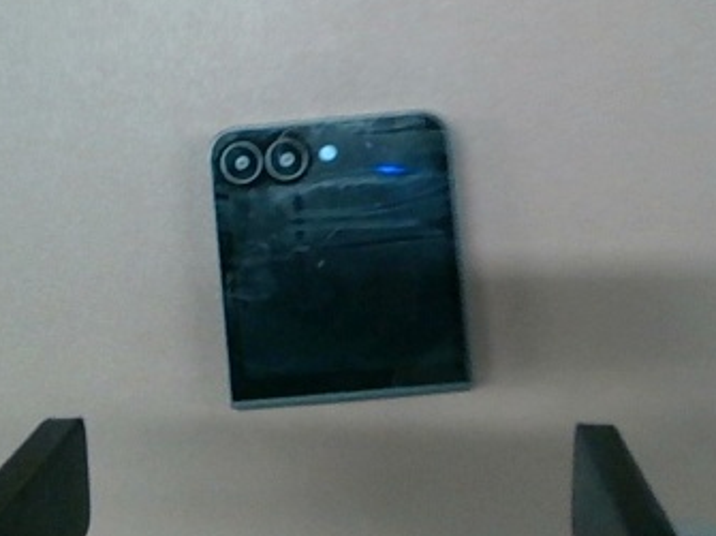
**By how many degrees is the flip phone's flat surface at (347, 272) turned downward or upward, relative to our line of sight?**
10° downward.

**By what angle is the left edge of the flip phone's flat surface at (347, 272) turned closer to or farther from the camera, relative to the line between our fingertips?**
0°.

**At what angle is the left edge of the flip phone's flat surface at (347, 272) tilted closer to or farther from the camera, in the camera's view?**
3° farther from the camera.

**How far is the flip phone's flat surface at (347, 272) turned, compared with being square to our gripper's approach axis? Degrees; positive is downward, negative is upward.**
-6

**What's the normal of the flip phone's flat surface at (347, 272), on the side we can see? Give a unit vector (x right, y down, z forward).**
[-0.03, 0.16, -0.99]

